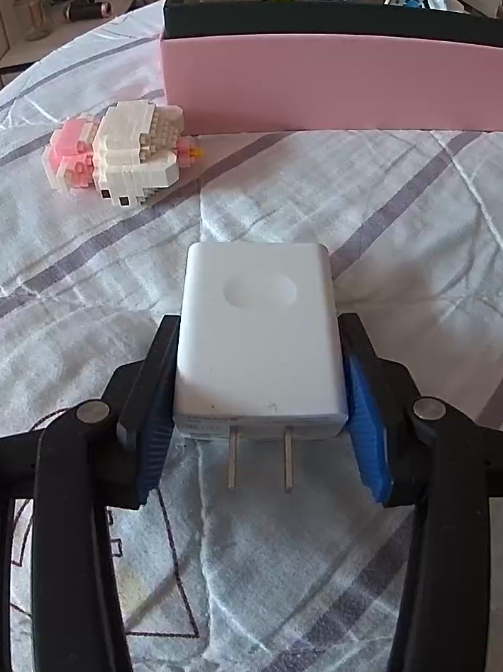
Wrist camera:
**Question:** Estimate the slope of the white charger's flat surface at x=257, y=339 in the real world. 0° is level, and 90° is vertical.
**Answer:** 1°

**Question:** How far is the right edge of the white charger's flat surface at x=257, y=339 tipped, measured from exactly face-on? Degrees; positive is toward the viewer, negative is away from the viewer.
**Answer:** 0

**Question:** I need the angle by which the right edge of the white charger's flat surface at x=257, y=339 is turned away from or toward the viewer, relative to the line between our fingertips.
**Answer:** 1° toward the viewer

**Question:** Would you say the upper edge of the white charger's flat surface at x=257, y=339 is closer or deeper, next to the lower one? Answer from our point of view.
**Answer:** Deeper

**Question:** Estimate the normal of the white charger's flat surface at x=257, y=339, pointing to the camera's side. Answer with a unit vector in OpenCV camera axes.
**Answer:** (-0.01, -0.47, -0.88)

